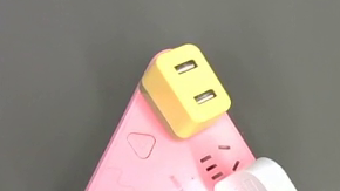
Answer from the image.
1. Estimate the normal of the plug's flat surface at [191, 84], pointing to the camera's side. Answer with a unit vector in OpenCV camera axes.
[0.18, -0.30, -0.94]
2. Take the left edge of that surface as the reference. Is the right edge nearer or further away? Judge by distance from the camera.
further away
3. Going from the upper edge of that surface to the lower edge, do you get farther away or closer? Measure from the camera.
closer
